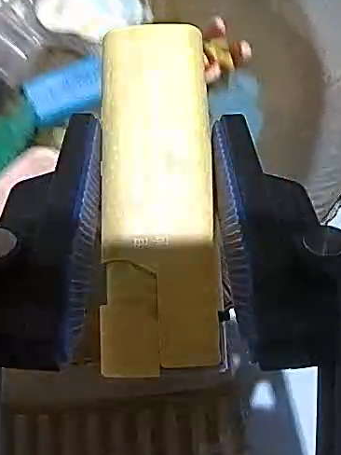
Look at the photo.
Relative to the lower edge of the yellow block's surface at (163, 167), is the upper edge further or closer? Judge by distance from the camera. Further
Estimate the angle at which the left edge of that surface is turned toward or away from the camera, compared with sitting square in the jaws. Away from the camera by 1 degree
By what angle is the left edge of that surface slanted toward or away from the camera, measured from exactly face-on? 0 degrees
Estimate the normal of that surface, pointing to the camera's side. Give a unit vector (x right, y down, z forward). [0.01, -0.30, -0.95]
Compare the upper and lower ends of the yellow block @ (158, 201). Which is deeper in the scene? The upper end
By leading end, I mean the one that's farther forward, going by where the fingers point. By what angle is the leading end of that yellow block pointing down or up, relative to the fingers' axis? Up by 35 degrees
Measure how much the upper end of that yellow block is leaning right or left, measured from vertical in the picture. Left by 5 degrees
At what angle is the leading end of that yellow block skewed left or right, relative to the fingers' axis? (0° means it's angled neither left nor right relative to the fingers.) Left by 5 degrees
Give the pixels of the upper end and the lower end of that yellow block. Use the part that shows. (143, 25) and (173, 375)
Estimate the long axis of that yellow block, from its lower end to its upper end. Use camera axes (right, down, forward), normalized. [-0.09, -0.96, 0.28]
